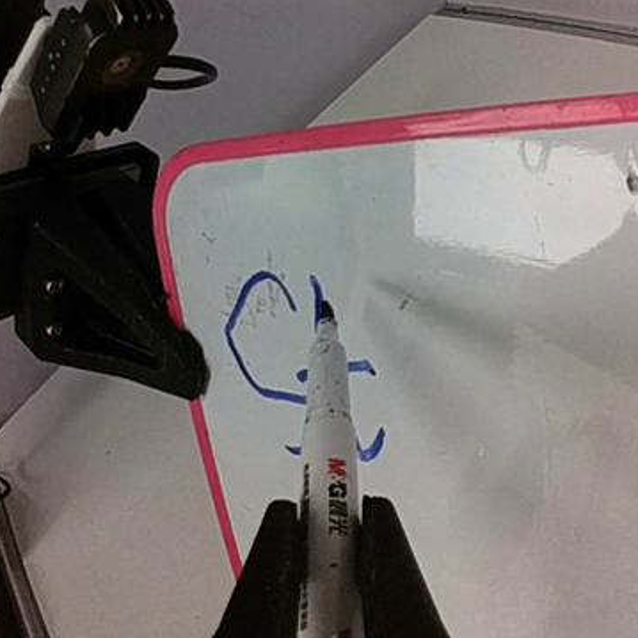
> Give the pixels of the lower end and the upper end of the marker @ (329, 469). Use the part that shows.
(329, 637) and (329, 301)
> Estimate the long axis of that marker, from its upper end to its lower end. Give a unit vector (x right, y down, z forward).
[-0.01, 0.60, -0.80]
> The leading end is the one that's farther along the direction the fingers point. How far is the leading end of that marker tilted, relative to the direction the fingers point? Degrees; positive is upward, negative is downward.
1
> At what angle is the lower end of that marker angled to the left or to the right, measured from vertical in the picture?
0 degrees
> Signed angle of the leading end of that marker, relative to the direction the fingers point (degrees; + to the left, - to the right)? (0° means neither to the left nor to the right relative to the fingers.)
0
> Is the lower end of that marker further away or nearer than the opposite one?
nearer
